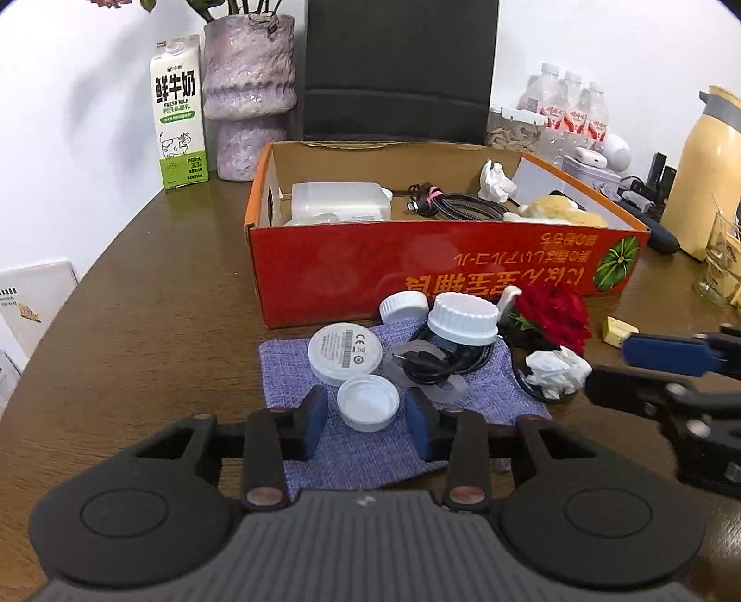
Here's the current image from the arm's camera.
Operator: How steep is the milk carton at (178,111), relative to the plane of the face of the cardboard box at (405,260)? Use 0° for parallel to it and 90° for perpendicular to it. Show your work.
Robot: Ends: upper (175,37); lower (186,184)
Axis, lower to upper (right, down, forward): [0.05, -0.81, -0.59]
Other normal: [0.21, 0.64, -0.74]
Result: 4 degrees
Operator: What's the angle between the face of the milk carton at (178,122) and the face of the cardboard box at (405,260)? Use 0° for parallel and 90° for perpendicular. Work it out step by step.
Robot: Normal (right, down, forward): [0.37, 0.57, -0.74]
Other normal: [0.21, 0.64, -0.74]
Result: 10 degrees
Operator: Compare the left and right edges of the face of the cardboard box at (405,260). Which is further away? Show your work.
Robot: Normal (right, down, forward): [0.21, 0.64, -0.74]
Result: the right edge
